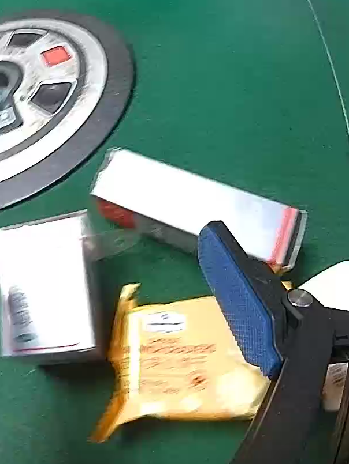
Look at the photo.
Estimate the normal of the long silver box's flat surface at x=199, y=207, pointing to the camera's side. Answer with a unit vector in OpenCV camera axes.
x=-0.01, y=-0.40, z=-0.92
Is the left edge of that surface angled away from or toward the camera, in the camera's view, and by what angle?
Toward the camera by 3°
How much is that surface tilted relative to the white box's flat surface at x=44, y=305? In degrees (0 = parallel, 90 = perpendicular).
1°
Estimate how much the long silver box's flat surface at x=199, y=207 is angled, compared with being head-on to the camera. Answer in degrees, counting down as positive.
-28
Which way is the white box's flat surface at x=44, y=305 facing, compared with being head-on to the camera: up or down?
Up
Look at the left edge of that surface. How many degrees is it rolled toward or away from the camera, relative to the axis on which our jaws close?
Away from the camera by 13°
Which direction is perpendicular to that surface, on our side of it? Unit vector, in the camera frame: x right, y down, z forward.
x=-0.01, y=-0.42, z=-0.91
